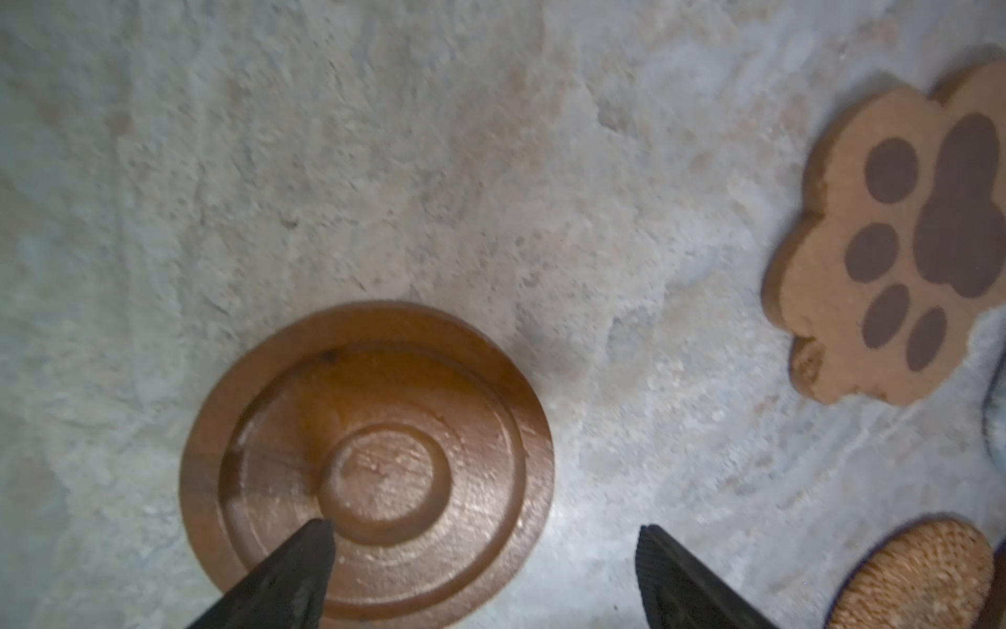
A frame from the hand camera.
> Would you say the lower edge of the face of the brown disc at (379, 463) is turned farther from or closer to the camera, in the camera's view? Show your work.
Normal (right, down, forward): (0.21, 0.19, -0.96)
Result: farther
